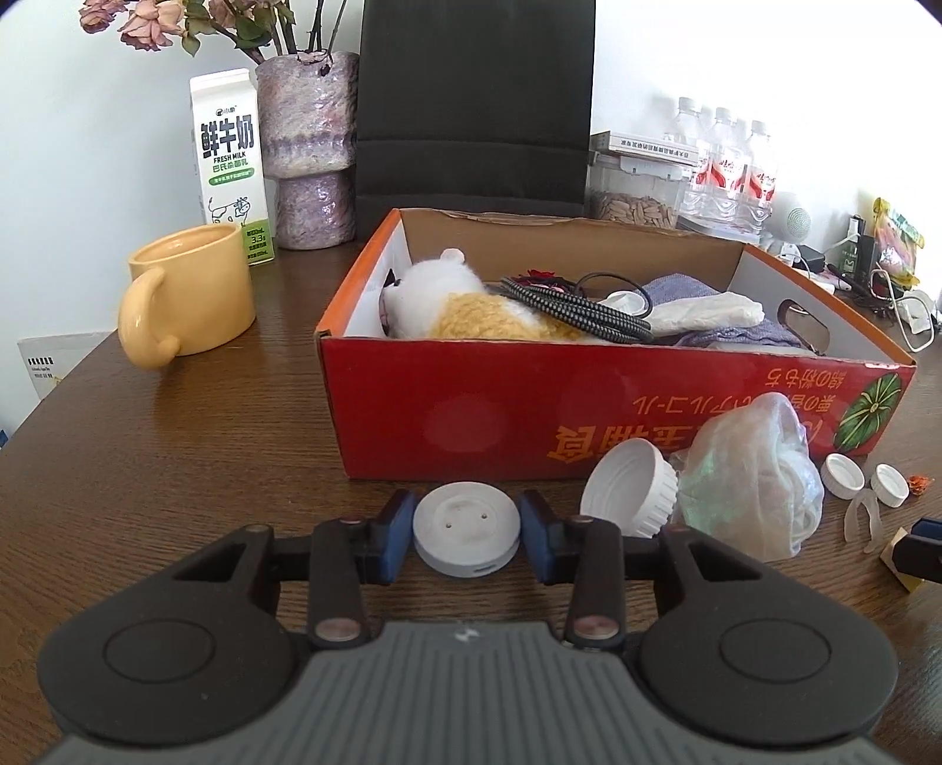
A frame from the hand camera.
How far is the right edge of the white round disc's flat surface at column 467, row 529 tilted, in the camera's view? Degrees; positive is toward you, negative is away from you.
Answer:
1
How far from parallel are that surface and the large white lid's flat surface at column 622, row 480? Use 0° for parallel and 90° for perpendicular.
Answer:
48 degrees
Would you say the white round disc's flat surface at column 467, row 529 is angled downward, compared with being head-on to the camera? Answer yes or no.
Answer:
No
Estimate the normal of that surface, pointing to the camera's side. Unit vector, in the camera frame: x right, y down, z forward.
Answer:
(-0.01, -0.76, -0.65)
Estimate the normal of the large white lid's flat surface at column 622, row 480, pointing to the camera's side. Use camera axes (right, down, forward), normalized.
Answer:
(-0.74, -0.61, -0.30)
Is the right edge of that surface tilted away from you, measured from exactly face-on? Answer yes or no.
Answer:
No
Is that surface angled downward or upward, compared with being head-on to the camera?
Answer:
Upward
